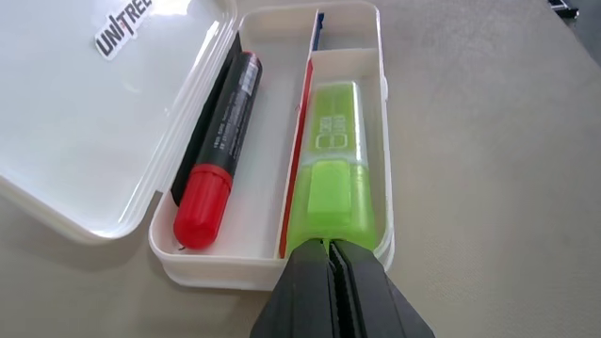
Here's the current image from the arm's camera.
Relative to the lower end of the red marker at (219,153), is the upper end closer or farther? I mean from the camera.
Farther
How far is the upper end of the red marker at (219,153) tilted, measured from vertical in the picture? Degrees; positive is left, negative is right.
-19
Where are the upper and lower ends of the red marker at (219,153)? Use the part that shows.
(252,53) and (187,247)
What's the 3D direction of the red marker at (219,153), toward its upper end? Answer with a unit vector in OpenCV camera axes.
(0.11, -0.72, 0.68)
